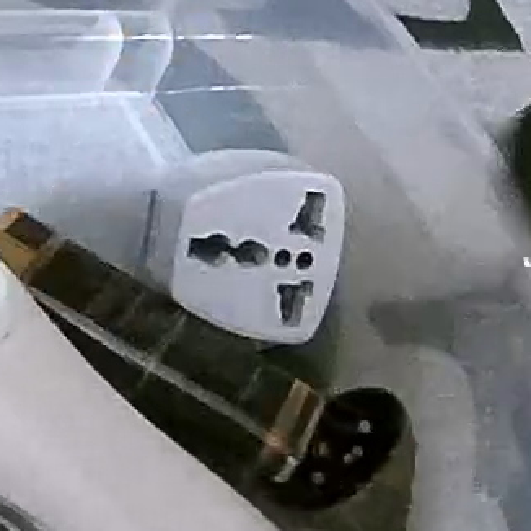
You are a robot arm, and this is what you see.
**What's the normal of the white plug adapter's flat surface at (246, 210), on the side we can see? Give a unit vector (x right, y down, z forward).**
[0.27, 0.18, -0.95]

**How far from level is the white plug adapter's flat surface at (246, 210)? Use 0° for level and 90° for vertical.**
51 degrees

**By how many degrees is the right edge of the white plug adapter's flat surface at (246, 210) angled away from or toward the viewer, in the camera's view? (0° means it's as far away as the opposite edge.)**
away by 15 degrees

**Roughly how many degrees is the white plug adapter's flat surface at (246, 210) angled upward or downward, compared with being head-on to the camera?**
down by 8 degrees

